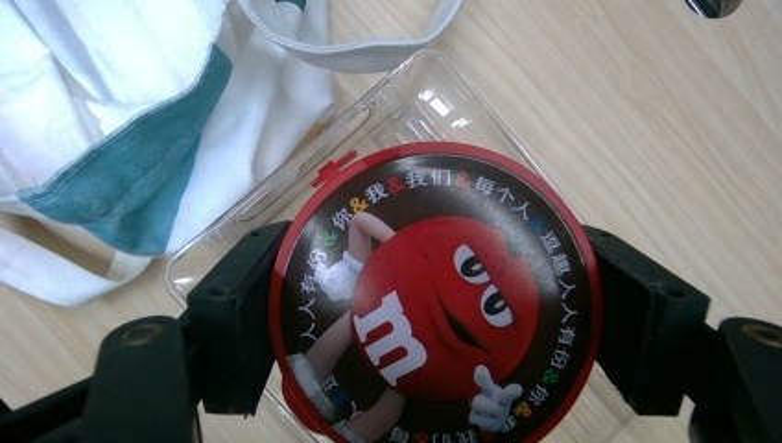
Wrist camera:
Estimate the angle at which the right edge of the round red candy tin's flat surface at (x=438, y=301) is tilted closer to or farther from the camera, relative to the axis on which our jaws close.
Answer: Closer to the camera by 1°.
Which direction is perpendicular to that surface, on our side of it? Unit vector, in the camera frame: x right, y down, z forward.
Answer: (0.00, 0.00, -1.00)
